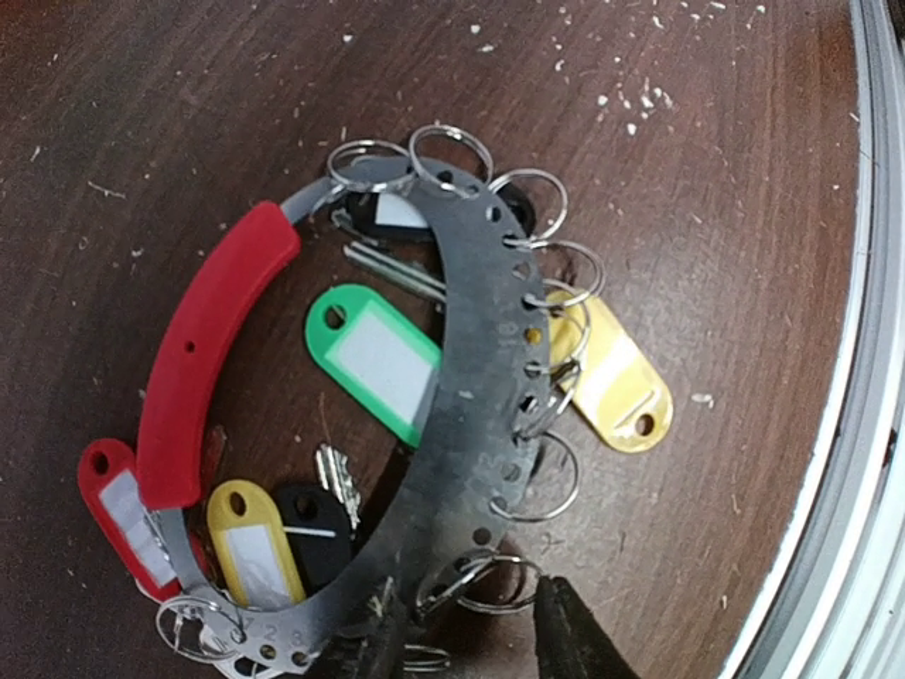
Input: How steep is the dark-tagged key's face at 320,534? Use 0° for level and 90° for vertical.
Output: 5°
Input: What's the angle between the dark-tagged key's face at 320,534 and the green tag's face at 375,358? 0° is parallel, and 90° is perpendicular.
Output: 4°
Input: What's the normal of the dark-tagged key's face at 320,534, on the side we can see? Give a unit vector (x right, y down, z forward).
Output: x=0.01, y=-0.19, z=-0.98
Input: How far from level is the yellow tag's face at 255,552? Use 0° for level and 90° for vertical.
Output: 1°
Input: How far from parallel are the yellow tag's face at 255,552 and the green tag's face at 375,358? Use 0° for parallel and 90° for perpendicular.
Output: 4°
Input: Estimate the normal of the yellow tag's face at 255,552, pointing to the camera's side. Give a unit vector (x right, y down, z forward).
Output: x=0.10, y=-0.15, z=-0.98
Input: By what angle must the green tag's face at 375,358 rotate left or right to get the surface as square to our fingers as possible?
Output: turn it left by 5°
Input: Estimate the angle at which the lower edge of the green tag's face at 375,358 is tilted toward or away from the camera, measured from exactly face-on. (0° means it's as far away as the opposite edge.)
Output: toward the camera by 5°
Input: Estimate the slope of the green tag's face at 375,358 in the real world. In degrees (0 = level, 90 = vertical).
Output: 4°
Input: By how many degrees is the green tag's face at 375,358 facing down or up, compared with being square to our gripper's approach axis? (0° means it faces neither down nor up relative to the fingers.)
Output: up by 31°
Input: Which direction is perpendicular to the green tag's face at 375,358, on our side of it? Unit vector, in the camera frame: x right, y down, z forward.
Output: x=0.03, y=-0.13, z=-0.99
